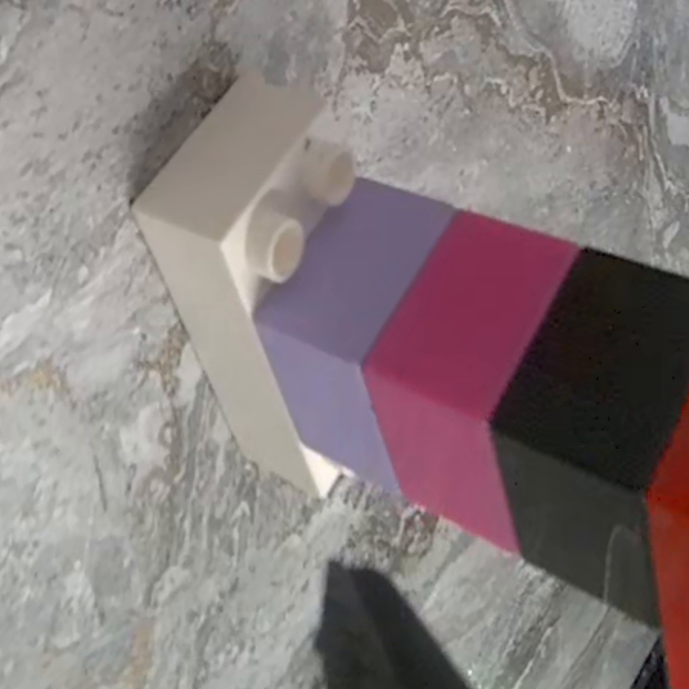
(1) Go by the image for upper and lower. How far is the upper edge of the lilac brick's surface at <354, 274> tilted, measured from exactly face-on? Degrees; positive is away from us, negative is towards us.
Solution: 38
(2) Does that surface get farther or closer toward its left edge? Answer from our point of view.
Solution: Farther
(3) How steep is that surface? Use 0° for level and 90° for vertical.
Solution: 87°
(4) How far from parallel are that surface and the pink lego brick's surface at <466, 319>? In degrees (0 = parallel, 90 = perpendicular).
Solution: 1°
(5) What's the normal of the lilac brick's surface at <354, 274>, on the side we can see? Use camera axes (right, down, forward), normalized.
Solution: (-0.18, -0.56, -0.81)
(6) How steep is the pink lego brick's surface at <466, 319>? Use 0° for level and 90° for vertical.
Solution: 86°
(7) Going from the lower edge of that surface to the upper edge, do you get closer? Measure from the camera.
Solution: No
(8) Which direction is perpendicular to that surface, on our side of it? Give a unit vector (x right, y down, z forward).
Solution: (-0.17, -0.56, -0.81)
